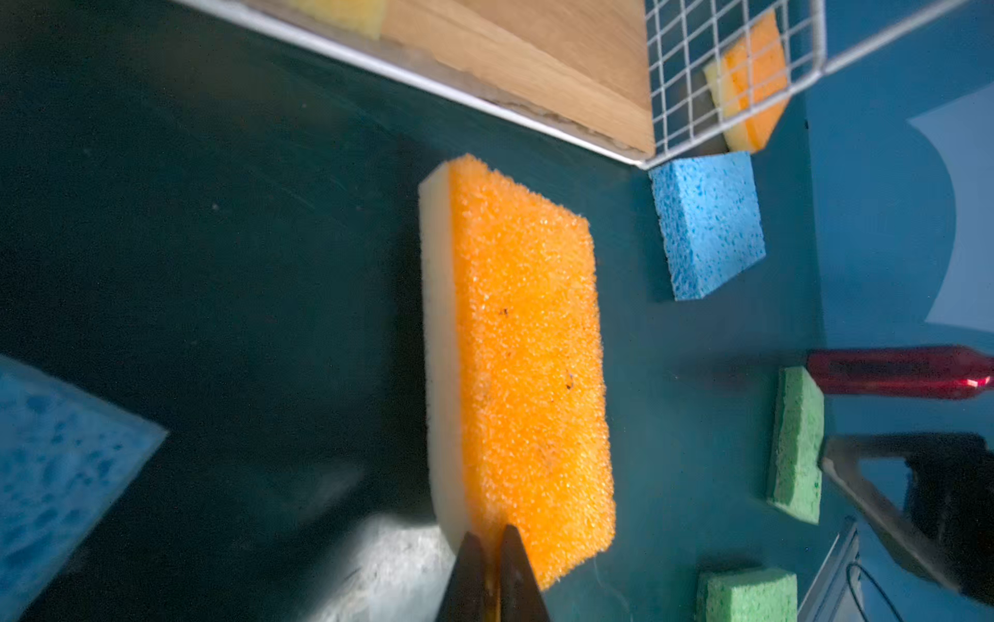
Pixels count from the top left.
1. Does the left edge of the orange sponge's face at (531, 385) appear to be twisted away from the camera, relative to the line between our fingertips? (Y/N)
N
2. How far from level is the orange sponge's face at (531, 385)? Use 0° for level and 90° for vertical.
6°.
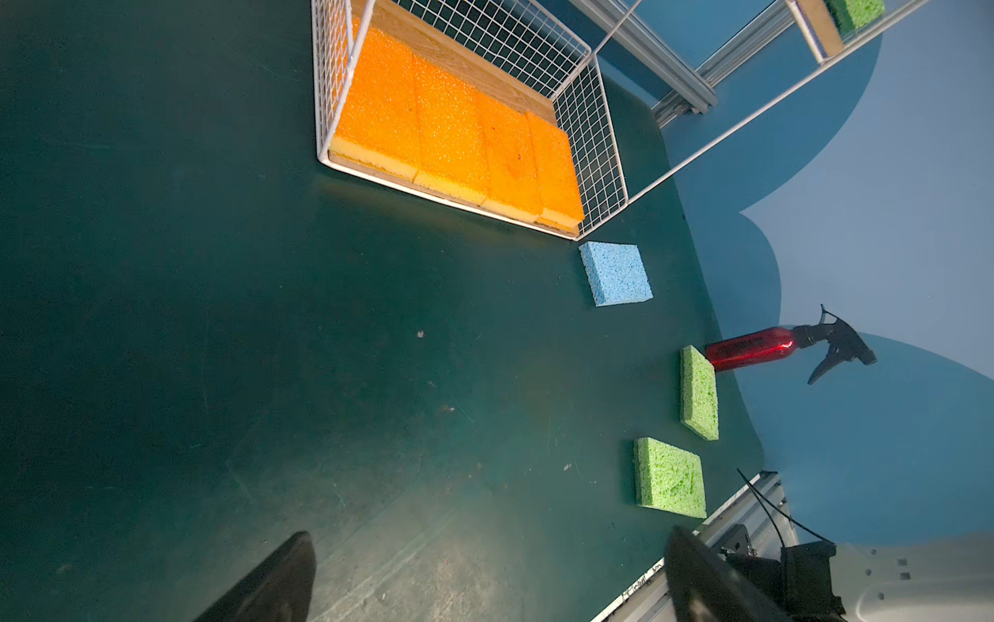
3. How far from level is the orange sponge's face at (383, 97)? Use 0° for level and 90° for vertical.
1°.
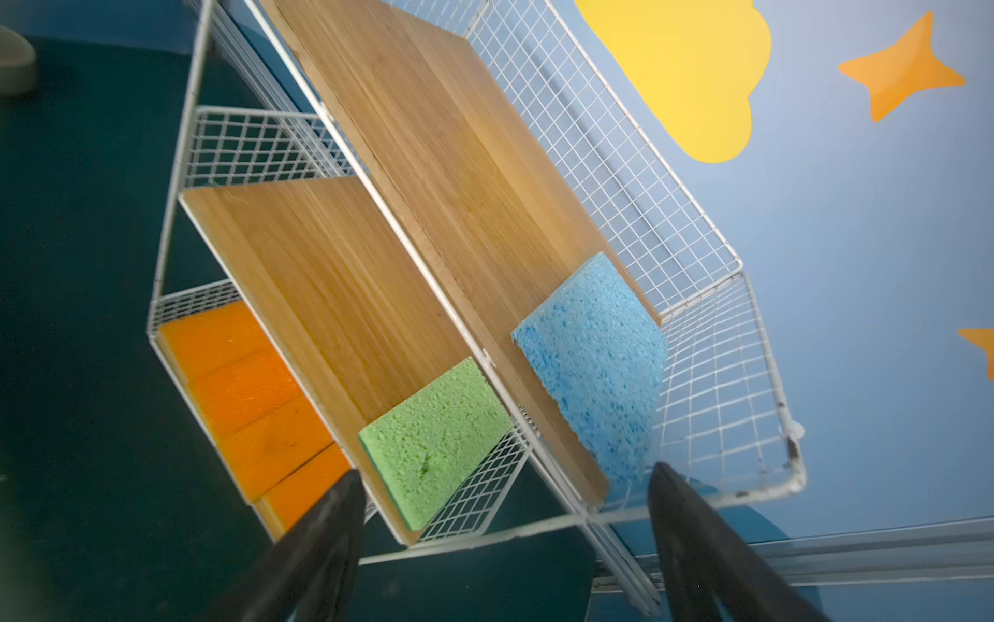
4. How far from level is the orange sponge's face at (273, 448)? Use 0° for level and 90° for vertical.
2°.
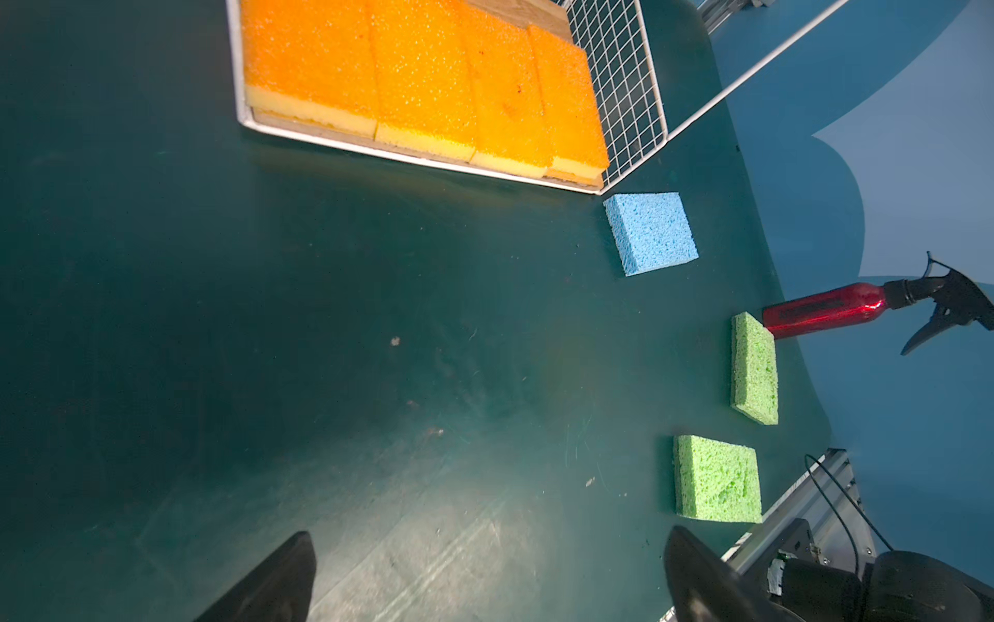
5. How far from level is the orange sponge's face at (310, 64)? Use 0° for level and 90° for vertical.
0°.
